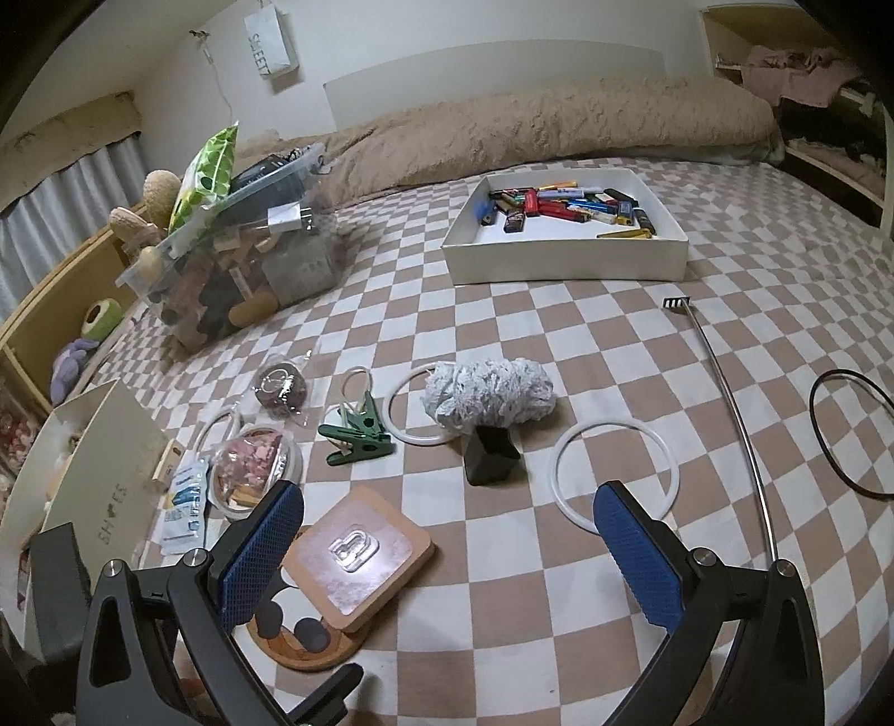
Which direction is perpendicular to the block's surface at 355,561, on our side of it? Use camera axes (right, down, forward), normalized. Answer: [-0.14, -0.78, -0.62]
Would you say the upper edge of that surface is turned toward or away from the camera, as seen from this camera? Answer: away from the camera
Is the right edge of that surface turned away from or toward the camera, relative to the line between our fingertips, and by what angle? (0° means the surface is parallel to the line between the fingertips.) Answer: toward the camera by 8 deg
